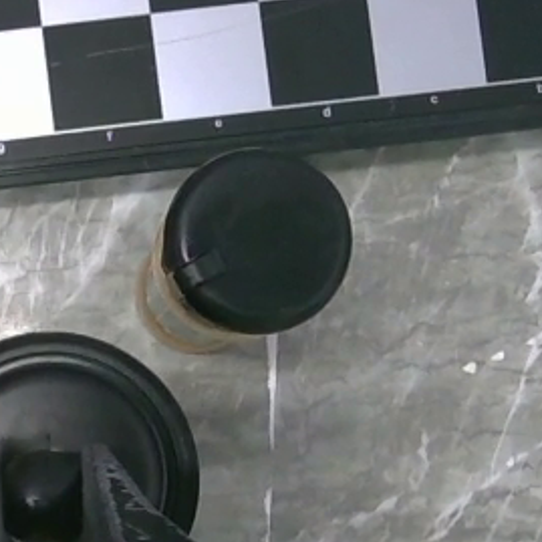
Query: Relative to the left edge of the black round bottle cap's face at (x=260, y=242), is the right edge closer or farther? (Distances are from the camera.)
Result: farther
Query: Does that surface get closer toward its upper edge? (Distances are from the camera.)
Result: no
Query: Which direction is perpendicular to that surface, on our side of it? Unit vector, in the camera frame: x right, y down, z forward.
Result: x=0.24, y=-0.16, z=-0.96
